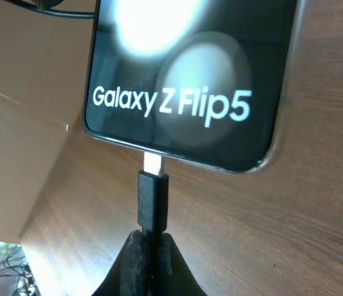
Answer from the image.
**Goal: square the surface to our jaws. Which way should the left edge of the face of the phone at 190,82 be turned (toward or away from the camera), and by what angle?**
turn it toward the camera by 38 deg

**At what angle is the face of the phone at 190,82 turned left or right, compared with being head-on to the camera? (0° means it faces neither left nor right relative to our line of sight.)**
left by 31 deg

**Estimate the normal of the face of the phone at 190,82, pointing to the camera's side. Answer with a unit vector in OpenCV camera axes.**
[-0.56, 0.01, -0.83]

